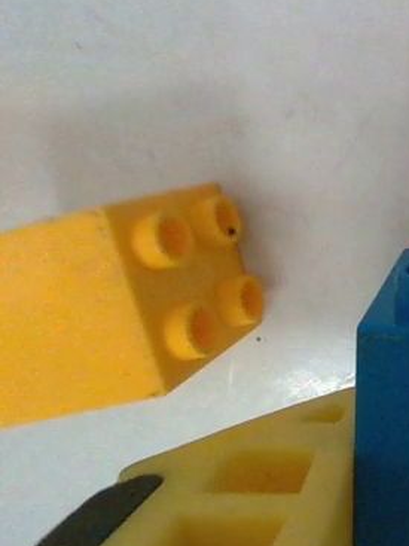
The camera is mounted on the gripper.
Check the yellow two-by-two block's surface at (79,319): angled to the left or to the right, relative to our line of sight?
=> to the left
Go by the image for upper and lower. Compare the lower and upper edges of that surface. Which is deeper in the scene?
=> the lower edge
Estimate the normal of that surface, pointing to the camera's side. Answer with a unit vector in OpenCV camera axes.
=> x=-0.52, y=0.25, z=-0.82
